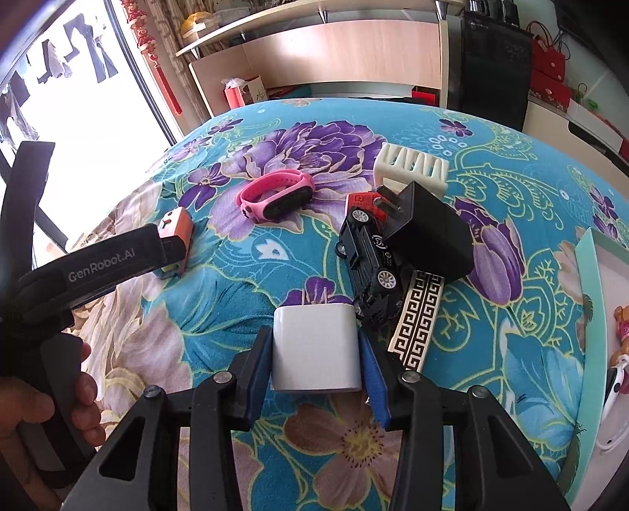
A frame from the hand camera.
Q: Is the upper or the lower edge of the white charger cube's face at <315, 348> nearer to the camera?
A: The lower edge
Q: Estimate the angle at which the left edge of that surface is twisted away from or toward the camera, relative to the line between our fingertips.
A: Away from the camera by 9°
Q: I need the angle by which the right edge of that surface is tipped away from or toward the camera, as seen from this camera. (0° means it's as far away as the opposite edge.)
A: Toward the camera by 8°
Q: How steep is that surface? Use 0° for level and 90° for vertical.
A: 2°
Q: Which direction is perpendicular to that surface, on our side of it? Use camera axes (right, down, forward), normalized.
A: (-0.15, -0.59, -0.79)
